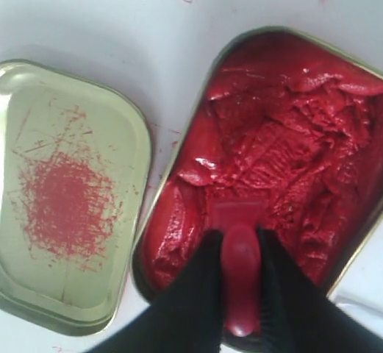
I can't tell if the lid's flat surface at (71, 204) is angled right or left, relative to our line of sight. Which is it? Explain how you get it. Normal (right, down, forward): x=-0.27, y=0.31, z=-0.91
Result: Left.
